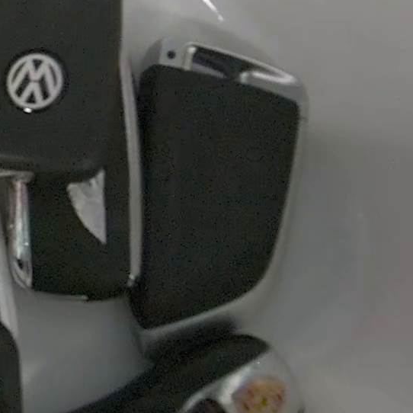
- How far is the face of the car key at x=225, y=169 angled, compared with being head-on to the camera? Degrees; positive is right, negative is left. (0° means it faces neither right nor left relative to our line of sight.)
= 32
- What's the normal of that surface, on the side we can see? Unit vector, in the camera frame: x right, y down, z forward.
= (0.51, -0.06, -0.86)
